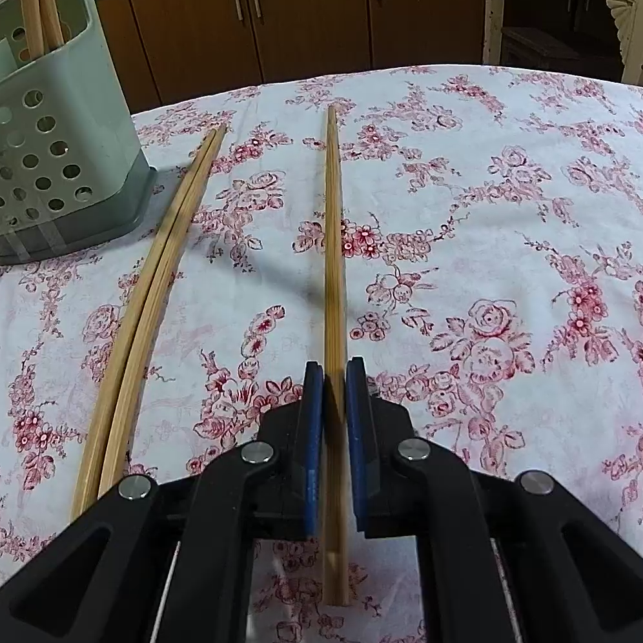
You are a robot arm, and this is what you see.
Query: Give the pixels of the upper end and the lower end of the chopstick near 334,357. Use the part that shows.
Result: 332,105 and 336,605
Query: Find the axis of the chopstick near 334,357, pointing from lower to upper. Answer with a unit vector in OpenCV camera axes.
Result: [0.01, -0.83, 0.56]
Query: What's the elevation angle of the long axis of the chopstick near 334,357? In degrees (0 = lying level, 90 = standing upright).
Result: 0°.
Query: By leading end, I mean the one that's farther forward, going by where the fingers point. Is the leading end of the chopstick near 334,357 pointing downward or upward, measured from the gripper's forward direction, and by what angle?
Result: 35° up.
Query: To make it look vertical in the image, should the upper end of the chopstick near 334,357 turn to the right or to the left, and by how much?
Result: 0°.
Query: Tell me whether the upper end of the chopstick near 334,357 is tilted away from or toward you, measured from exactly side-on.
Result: Away.
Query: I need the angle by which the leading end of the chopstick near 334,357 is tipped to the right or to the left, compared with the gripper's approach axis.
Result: 1° left.
